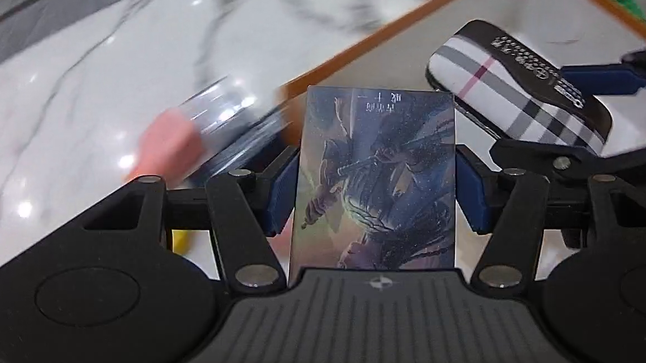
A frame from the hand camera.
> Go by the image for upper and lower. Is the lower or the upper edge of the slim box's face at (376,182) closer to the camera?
the lower edge
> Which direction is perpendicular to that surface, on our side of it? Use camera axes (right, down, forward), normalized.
(-0.16, -0.26, -0.95)
